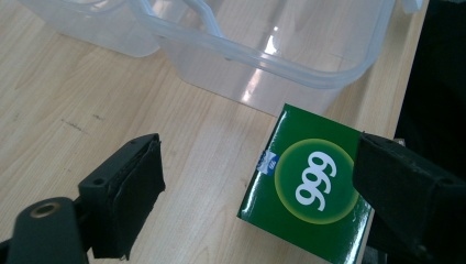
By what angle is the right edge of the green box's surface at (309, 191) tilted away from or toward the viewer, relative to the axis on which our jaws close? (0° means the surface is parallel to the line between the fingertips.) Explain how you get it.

Normal (right, down, forward): (-0.08, -0.30, -0.95)
Line between the fingertips: (1.00, 0.00, 0.00)
Result: 4 degrees toward

